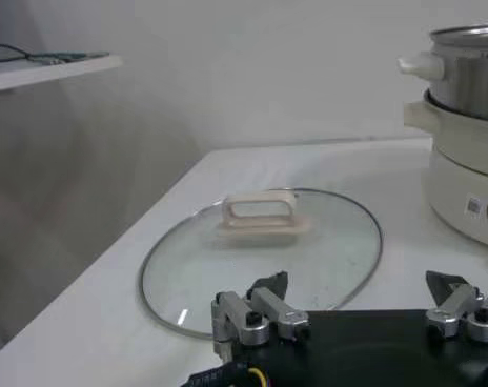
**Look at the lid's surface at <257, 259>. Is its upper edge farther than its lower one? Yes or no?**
Yes

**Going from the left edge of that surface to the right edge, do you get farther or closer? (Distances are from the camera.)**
Closer

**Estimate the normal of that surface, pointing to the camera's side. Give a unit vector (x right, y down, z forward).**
[-0.18, -0.88, -0.43]

